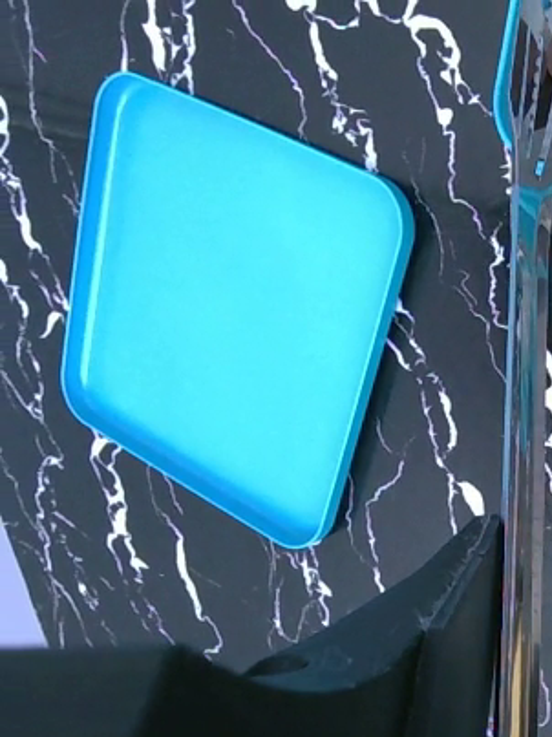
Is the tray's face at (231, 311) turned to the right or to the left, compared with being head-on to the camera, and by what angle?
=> To the left by 47°
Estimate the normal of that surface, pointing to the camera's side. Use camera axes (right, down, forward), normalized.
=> x=-0.69, y=0.12, z=-0.71
